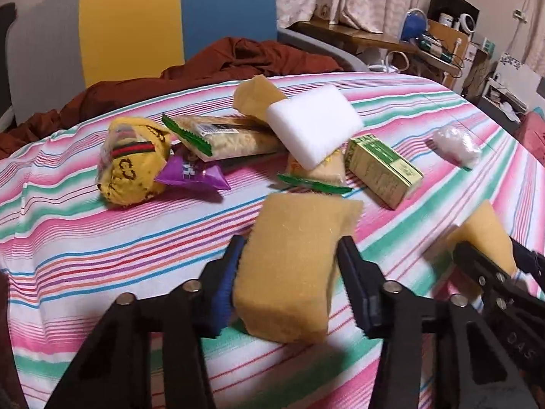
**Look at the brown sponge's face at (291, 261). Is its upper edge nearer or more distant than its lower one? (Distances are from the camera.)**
More distant.

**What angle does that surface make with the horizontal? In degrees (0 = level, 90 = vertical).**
8°.

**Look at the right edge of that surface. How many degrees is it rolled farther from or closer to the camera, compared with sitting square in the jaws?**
2° closer to the camera.

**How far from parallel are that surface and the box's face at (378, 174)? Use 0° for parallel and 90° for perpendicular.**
73°.

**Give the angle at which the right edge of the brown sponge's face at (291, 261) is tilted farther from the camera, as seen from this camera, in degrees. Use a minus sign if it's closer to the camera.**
-1

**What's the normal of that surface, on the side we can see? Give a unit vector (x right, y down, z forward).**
x=-0.08, y=-0.58, z=-0.81

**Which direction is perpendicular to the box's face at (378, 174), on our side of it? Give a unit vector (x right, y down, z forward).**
x=-0.81, y=0.30, z=-0.50

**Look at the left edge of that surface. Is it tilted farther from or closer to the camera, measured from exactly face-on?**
Farther from the camera.

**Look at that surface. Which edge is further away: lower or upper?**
The lower edge.

